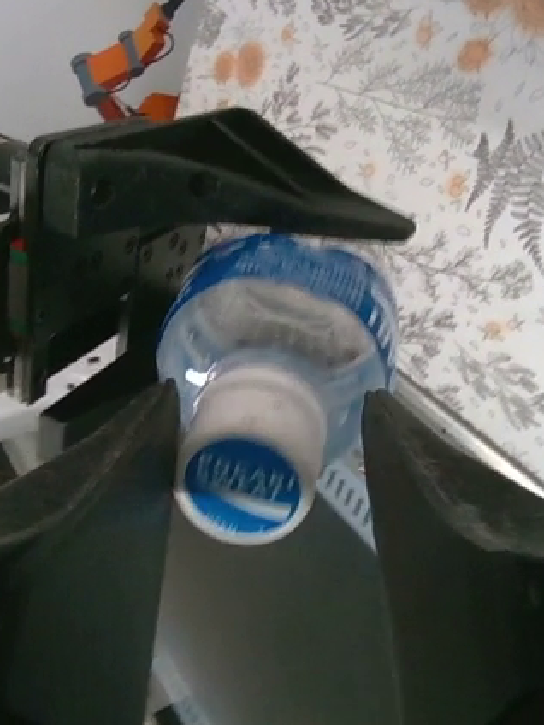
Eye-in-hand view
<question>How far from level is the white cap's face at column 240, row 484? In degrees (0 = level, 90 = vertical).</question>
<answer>43 degrees</answer>
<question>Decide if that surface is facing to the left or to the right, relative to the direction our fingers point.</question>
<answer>left</answer>
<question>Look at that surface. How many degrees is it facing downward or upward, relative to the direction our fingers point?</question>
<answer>35 degrees up</answer>
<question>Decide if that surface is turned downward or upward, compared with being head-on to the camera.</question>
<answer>down</answer>
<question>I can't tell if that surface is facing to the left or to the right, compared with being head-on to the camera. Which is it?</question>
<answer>left</answer>
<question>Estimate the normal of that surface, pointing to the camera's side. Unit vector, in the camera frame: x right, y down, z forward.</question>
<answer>x=-0.15, y=0.33, z=-0.93</answer>
